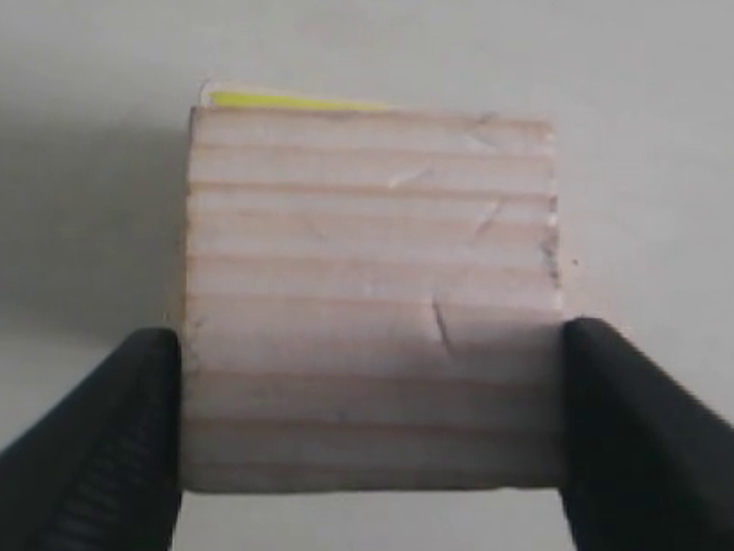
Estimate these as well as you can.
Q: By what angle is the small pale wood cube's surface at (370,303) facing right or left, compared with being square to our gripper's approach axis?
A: 0°
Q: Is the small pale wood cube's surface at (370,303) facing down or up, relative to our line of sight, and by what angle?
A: Up by 4°
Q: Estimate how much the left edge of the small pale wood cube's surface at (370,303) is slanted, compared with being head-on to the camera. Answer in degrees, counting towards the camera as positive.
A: 3
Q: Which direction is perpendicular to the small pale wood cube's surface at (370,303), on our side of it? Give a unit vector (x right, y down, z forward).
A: x=0.04, y=-0.10, z=-0.99
